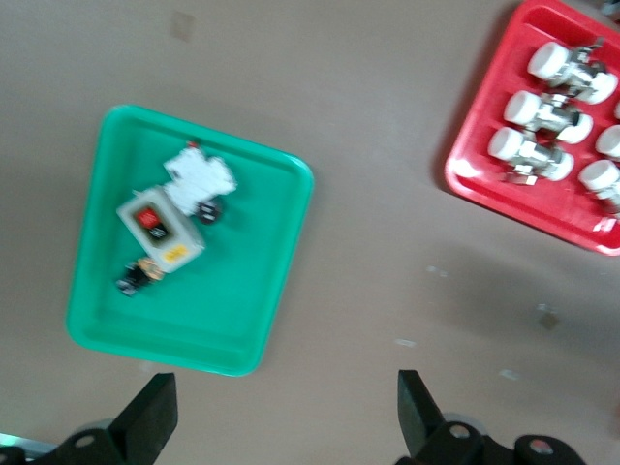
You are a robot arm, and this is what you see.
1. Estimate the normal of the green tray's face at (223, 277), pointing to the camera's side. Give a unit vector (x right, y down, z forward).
[0.13, 0.27, -0.95]
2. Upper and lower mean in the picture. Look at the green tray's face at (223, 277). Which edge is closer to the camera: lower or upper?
Upper
